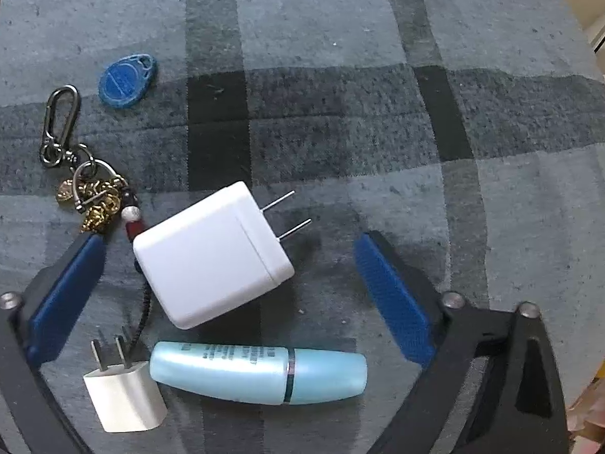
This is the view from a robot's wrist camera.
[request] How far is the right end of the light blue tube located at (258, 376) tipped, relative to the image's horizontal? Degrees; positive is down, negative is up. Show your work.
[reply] Ends: right (367, 375); left (150, 360)
Result: 4
